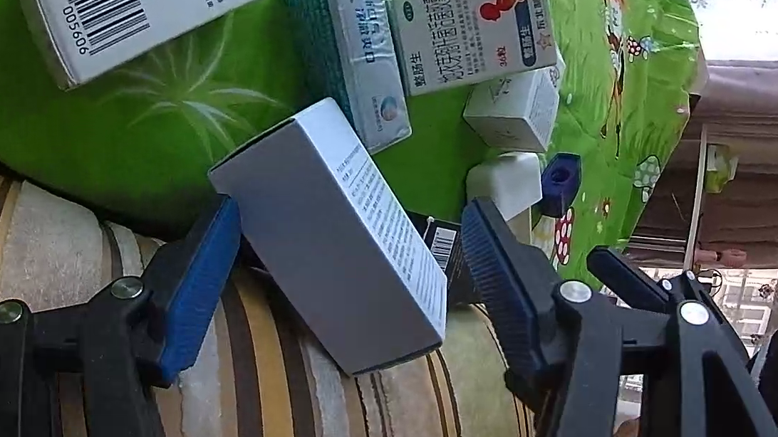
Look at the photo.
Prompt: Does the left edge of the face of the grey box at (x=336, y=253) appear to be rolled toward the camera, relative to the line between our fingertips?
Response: no

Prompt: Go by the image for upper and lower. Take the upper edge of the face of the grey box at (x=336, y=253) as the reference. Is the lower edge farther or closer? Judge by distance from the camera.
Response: farther

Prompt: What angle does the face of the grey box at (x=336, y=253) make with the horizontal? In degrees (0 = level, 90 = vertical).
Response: 49°

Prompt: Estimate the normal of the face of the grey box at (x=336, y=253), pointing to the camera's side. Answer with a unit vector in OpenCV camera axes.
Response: [-0.05, 0.35, -0.94]

